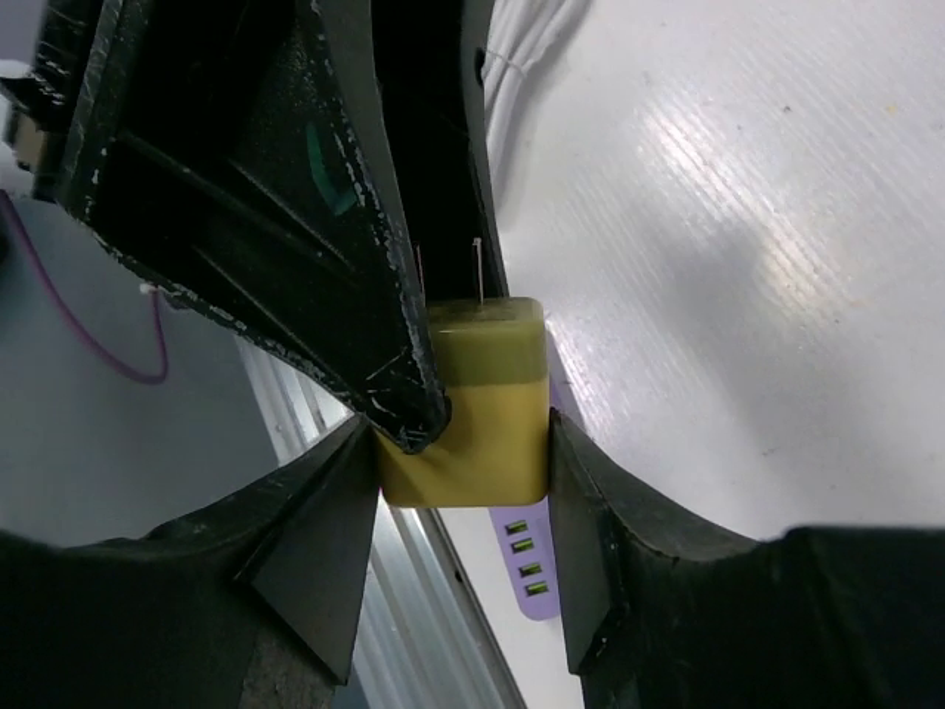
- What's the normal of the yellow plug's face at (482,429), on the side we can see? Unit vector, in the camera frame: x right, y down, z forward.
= x=-0.01, y=0.26, z=-0.97
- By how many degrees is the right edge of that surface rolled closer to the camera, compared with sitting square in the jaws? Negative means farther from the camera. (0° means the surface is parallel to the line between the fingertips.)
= -1
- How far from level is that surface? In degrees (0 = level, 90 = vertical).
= 35°.
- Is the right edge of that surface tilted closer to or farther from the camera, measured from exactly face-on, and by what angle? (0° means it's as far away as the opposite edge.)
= 0°.
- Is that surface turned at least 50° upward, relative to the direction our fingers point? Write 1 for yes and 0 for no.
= 0
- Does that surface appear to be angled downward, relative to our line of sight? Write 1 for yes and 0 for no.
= 1
